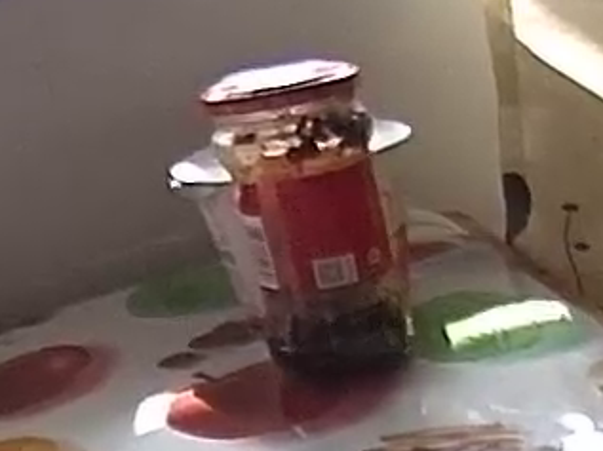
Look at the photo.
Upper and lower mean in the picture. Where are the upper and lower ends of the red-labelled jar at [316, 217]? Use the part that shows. [279, 63] and [350, 374]
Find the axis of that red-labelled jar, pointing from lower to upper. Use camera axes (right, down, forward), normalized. x=-0.19, y=-0.95, z=-0.26
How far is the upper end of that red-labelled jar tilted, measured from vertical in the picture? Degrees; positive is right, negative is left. -13
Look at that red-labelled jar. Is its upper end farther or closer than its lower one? Closer
